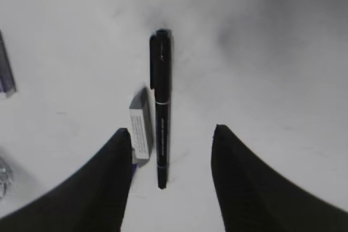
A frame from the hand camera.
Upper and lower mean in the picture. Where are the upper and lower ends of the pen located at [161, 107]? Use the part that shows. [159, 29] and [163, 188]
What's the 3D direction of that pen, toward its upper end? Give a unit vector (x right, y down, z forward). x=0.00, y=-0.82, z=-0.57
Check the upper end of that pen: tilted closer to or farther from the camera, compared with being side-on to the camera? Closer
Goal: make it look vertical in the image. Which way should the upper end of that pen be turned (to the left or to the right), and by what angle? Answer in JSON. {"turn": "right", "degrees": 1}
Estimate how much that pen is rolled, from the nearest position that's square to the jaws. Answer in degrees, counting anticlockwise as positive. 0
